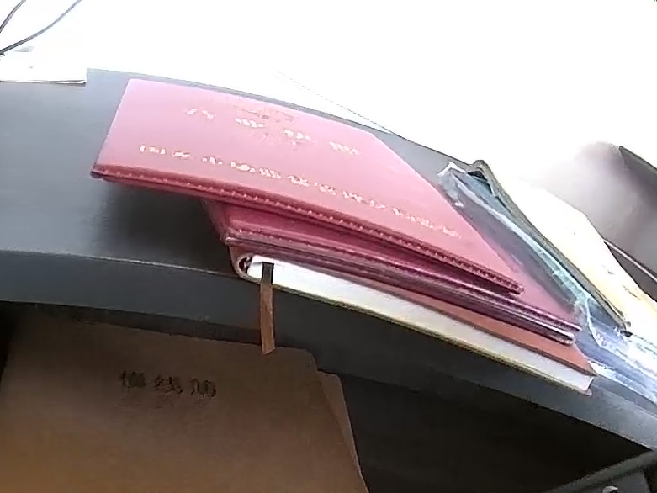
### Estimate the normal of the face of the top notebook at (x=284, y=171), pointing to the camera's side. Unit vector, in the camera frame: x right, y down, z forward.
[0.32, -0.89, -0.33]

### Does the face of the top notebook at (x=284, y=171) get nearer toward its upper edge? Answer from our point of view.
no

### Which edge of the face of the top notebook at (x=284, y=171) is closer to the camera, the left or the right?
left

